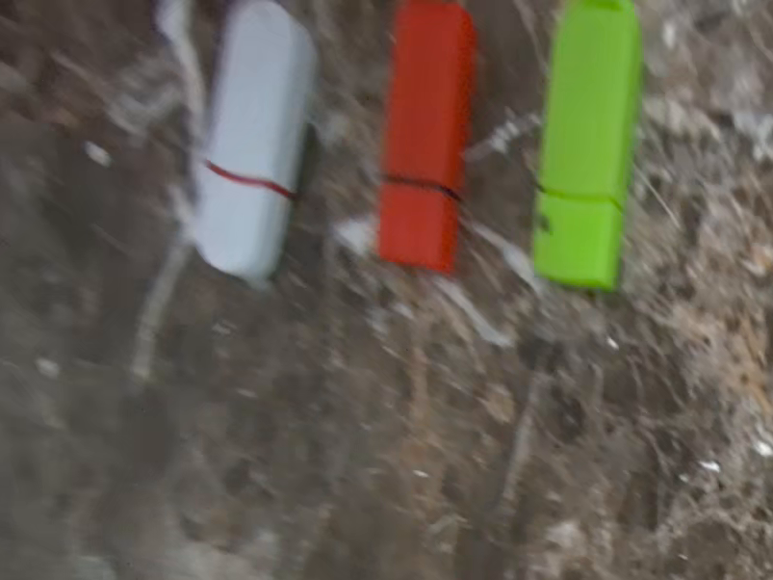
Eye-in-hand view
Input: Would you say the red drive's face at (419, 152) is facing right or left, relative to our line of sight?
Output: Left
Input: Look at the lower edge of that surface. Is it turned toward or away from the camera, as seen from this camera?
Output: Toward
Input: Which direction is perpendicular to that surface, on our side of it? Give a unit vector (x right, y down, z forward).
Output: [-0.57, -0.19, -0.80]
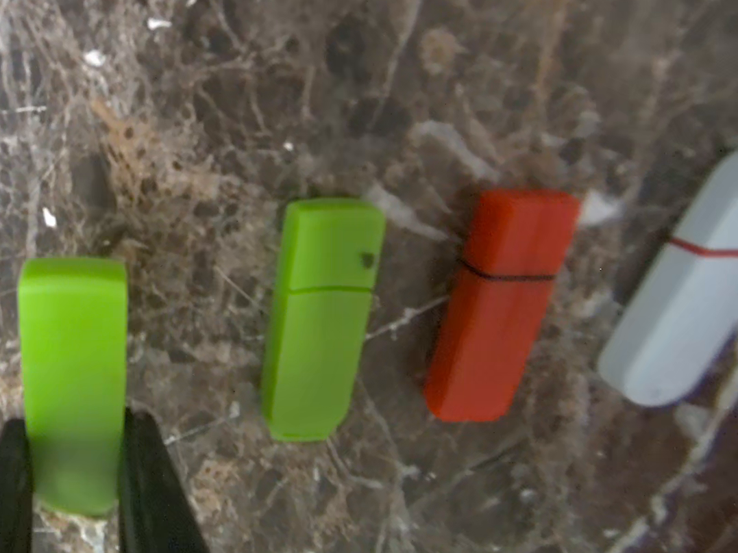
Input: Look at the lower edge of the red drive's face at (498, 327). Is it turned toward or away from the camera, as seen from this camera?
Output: Away
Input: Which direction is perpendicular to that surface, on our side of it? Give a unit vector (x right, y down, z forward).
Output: [0.45, 0.49, -0.75]
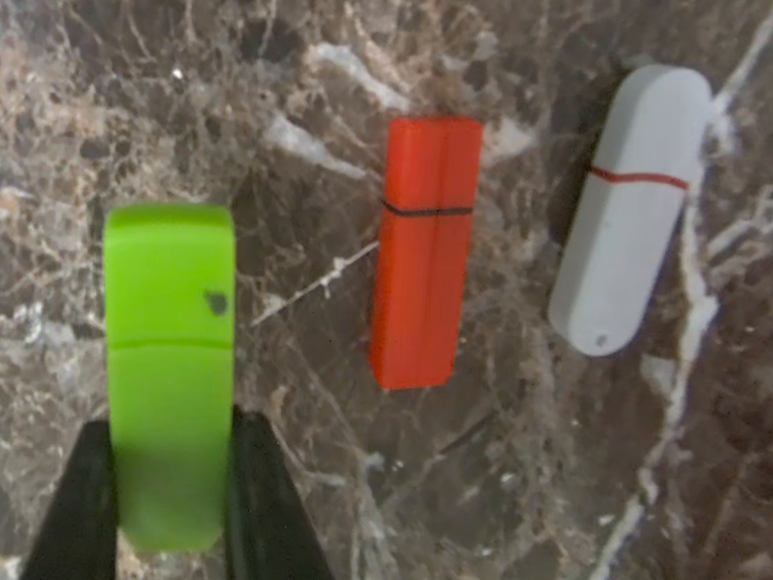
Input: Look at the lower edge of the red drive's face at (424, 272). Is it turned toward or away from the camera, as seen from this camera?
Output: Away
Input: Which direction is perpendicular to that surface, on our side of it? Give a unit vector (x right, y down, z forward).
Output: [0.37, 0.47, -0.80]
